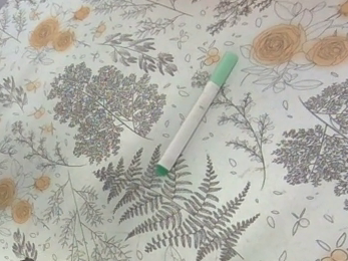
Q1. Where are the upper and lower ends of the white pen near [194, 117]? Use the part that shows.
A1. [233, 53] and [159, 174]

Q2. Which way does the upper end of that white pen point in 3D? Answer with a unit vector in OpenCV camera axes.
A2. x=0.47, y=-0.84, z=0.27

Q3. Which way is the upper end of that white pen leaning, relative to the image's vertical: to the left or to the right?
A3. Right

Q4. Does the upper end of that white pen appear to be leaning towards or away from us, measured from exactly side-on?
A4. Away

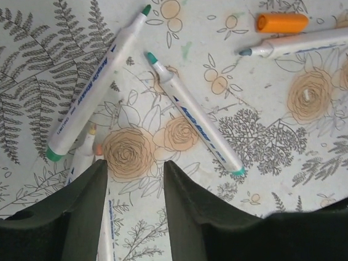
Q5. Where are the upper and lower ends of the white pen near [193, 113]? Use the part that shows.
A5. [147, 53] and [241, 175]

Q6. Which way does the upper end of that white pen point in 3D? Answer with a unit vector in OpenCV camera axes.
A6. x=-0.58, y=-0.71, z=-0.39

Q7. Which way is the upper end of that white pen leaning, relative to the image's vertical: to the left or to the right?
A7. Left

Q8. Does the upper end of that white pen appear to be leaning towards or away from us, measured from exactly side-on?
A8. Towards

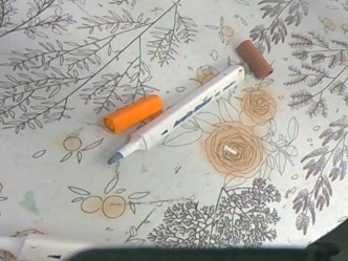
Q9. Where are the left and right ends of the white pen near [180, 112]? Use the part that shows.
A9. [108, 164] and [243, 67]

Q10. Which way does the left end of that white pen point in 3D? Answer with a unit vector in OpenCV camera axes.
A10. x=-0.69, y=0.59, z=-0.42

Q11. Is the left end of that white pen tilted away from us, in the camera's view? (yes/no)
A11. No

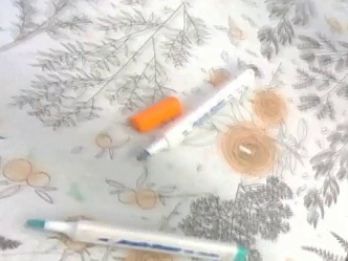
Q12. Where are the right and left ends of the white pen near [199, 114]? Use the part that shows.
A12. [255, 72] and [140, 161]

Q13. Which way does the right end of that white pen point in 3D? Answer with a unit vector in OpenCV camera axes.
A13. x=0.70, y=-0.61, z=0.37

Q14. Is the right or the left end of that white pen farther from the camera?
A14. Right

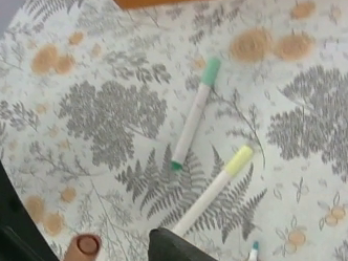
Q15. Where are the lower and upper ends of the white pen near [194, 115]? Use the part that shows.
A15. [174, 170] and [216, 57]

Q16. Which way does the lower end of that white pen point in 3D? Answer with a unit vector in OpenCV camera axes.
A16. x=-0.32, y=0.90, z=-0.28

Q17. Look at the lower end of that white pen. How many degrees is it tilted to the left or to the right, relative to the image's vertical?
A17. 21° left

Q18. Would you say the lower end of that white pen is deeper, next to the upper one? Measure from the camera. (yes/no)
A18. No

